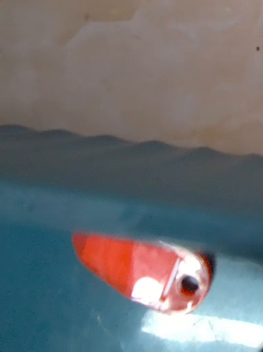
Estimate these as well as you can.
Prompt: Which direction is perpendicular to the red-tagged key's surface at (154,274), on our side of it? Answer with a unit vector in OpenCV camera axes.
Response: x=-0.49, y=0.29, z=-0.83

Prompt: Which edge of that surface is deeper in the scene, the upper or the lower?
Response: lower

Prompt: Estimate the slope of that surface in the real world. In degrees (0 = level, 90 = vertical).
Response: 4°

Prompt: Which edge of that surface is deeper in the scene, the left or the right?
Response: left

